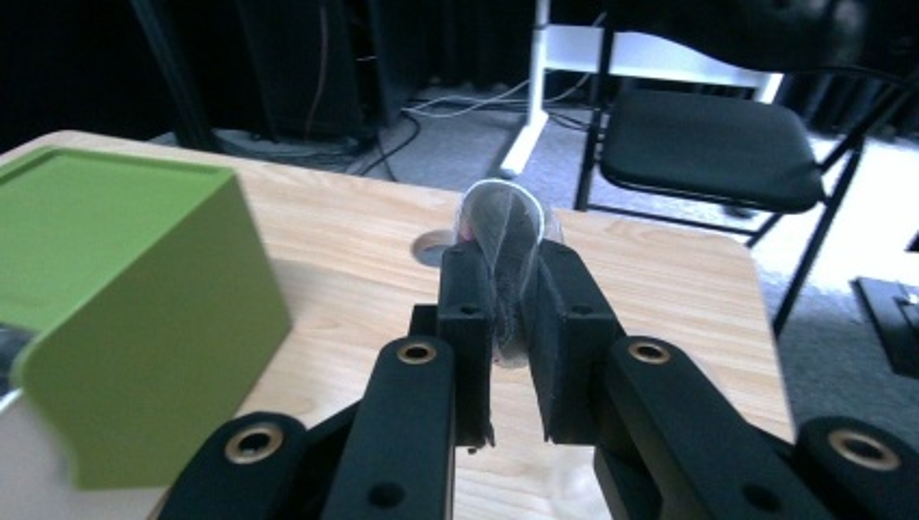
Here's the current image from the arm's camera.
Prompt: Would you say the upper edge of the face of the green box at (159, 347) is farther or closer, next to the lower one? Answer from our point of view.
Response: closer

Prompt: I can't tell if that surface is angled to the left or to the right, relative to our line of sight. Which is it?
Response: to the right

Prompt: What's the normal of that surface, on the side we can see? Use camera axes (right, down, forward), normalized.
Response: (0.97, 0.13, -0.18)

